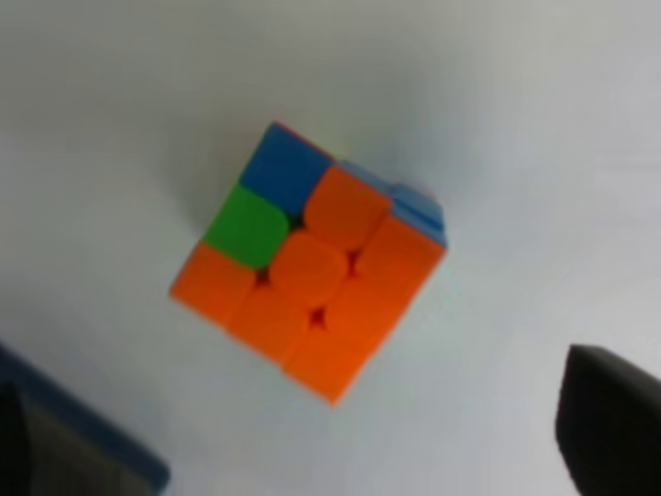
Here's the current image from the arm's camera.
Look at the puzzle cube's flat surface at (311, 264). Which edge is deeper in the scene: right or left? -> The left edge.
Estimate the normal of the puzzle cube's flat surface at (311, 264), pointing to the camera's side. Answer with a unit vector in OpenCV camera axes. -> [-0.17, 0.09, -0.98]
